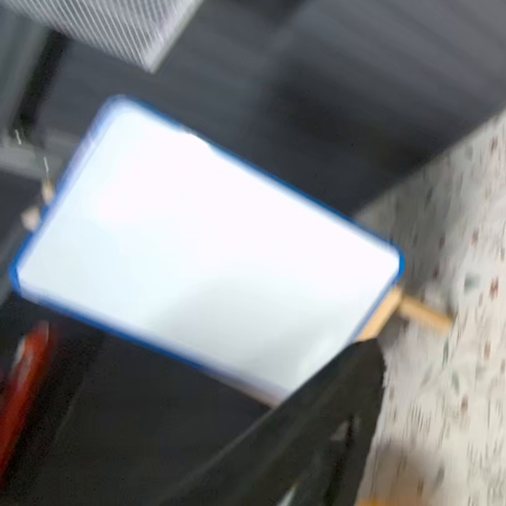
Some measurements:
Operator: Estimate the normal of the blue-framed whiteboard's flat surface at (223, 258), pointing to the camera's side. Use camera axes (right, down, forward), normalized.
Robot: (-0.39, 0.44, -0.81)
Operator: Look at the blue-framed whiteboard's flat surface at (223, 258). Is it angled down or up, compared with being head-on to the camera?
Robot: Down.
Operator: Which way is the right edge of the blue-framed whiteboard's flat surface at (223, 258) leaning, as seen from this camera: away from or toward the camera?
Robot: Toward the camera.
